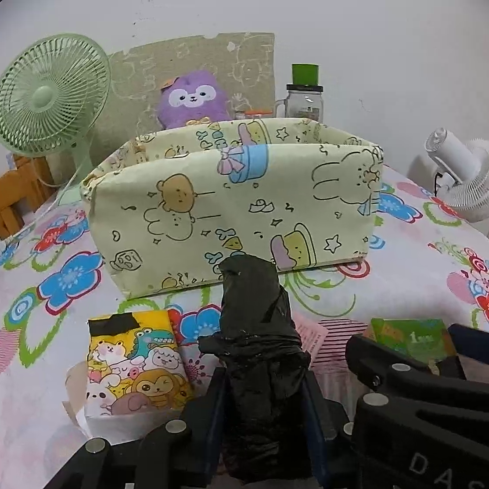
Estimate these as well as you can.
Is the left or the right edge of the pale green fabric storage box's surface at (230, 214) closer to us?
the left edge
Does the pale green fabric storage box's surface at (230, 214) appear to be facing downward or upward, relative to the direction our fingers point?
downward
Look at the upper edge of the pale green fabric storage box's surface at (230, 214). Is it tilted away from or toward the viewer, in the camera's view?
toward the viewer
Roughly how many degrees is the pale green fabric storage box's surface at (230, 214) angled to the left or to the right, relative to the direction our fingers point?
to the right by 15 deg
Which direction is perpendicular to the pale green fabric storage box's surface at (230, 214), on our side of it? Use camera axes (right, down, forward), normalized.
[0.17, 0.57, -0.80]
